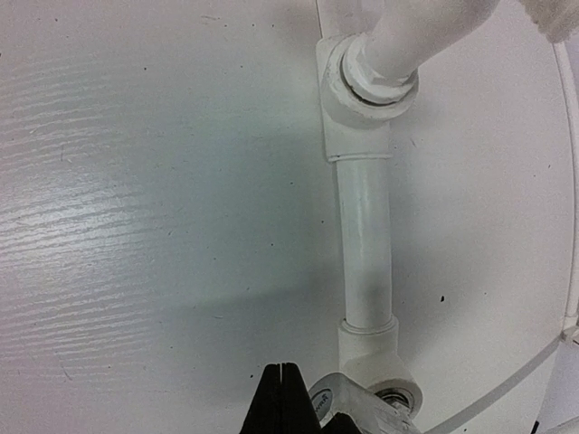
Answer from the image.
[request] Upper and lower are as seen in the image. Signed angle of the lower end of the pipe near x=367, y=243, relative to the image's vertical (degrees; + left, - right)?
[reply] -4
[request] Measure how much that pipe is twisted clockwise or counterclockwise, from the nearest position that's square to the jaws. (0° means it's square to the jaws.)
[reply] Counterclockwise by 7 deg
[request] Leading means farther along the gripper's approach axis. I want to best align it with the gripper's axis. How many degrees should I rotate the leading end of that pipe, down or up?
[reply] Turn it down by 69 deg
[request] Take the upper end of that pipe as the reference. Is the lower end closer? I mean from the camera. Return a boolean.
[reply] False
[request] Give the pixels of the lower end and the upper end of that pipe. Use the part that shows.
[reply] x=371, y=329 and x=358, y=158
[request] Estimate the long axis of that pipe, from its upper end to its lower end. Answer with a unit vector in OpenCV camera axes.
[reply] [0.11, 0.99, 0.10]
